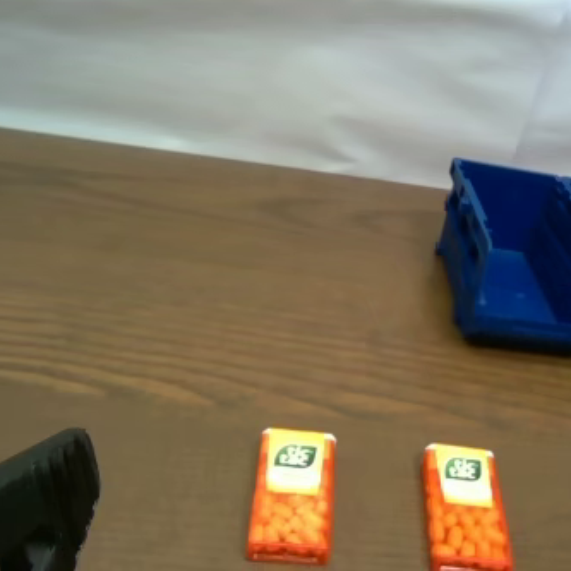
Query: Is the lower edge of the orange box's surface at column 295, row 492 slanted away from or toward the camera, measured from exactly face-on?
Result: Toward
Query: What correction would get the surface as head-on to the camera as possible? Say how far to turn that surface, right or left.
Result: Turn it 3° left
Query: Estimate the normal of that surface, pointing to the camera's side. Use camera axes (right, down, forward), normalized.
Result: [0.04, -0.77, -0.63]
